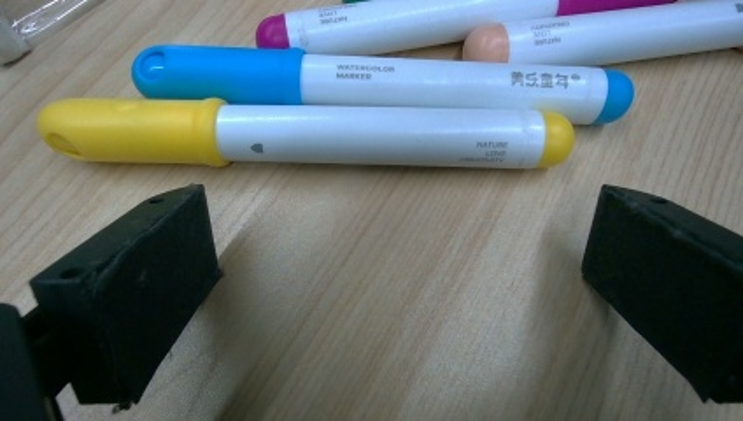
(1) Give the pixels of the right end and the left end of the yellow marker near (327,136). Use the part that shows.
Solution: (573,143) and (39,129)
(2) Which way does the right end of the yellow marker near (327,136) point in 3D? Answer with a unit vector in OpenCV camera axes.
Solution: (1.00, 0.02, 0.02)
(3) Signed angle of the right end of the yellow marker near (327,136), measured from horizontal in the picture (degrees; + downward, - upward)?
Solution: 1
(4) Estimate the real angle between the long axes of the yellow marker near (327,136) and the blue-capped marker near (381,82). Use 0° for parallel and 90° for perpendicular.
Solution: 1°
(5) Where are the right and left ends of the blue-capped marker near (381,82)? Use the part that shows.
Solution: (634,94) and (132,72)
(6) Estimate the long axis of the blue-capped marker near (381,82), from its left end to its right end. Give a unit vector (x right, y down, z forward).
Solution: (1.00, 0.04, 0.01)
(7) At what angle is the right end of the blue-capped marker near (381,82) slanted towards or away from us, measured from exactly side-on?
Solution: 2° away
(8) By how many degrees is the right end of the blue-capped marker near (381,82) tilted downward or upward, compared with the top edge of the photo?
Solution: 3° down
